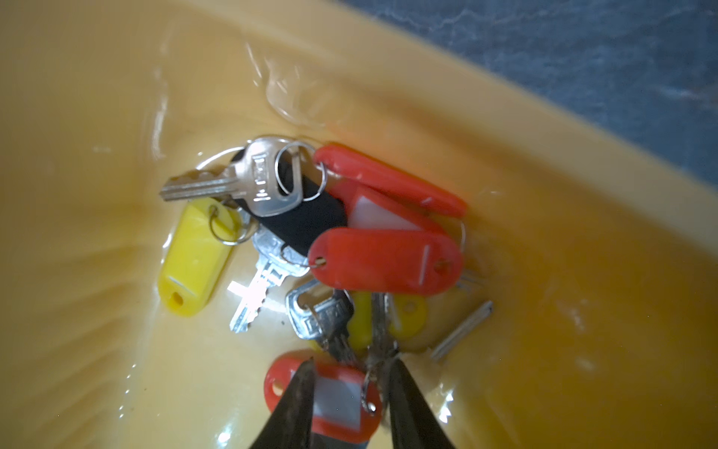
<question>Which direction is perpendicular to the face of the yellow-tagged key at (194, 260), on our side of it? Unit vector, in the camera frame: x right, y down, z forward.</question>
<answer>(0.05, 0.27, -0.96)</answer>
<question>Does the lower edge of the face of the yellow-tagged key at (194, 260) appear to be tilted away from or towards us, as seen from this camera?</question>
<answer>Away</answer>
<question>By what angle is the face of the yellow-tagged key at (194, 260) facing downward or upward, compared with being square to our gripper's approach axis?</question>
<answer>Up by 11 degrees</answer>
